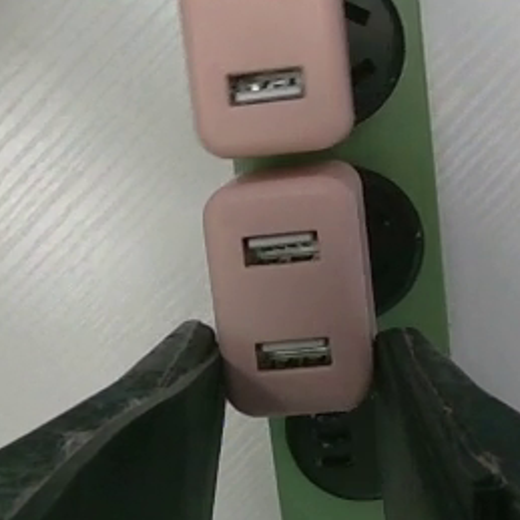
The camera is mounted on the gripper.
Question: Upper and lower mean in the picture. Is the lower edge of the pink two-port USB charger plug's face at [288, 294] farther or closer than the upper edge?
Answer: Farther.

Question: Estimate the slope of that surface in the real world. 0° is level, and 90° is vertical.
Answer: 3°.

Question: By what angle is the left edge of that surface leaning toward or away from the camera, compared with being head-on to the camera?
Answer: 3° away.

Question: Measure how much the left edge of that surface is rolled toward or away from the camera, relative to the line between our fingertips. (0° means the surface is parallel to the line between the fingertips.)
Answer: 1° away.

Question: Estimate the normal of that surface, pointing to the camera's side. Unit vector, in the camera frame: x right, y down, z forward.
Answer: [-0.08, 0.17, -0.98]

